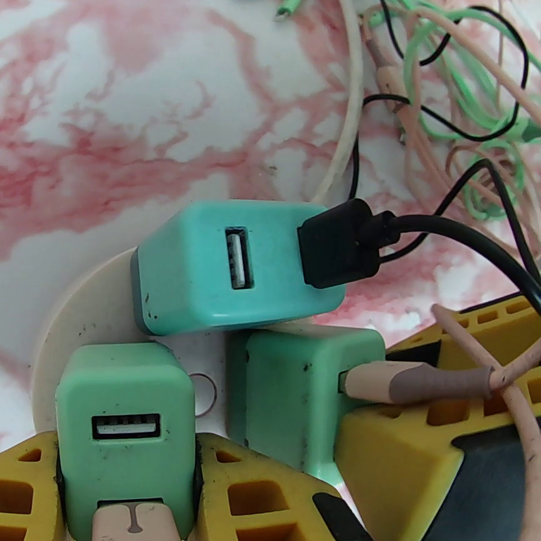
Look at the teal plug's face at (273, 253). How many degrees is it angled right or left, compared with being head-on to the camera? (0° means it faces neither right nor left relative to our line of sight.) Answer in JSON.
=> {"direction": "right", "degrees": 25}
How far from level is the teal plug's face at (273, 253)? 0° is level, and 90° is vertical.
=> 9 deg
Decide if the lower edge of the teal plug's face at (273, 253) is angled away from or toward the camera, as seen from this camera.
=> toward
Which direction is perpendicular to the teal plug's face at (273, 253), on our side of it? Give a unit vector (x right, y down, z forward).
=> x=0.41, y=-0.17, z=-0.90
